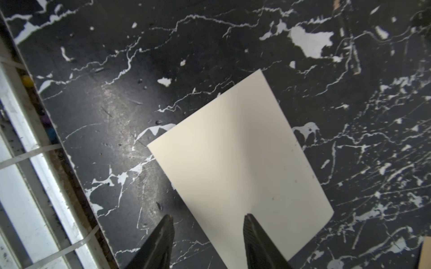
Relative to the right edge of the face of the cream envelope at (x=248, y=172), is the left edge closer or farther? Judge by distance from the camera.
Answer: closer
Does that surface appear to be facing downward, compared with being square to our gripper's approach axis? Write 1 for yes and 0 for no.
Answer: 0
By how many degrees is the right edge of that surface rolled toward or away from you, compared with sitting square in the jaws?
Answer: away from me by 9 degrees
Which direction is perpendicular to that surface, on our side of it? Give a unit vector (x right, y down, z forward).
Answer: x=0.19, y=0.05, z=-0.98
